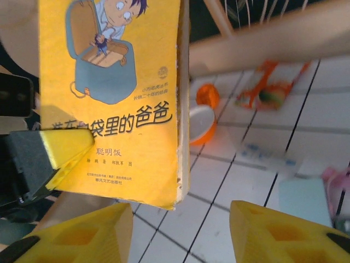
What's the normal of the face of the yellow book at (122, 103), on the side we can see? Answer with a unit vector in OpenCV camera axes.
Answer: x=-0.36, y=0.00, z=-0.93
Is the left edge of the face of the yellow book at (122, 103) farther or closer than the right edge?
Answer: farther
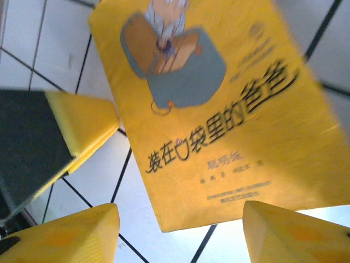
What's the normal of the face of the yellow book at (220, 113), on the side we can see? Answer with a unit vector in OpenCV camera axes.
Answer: x=-0.57, y=0.07, z=-0.82
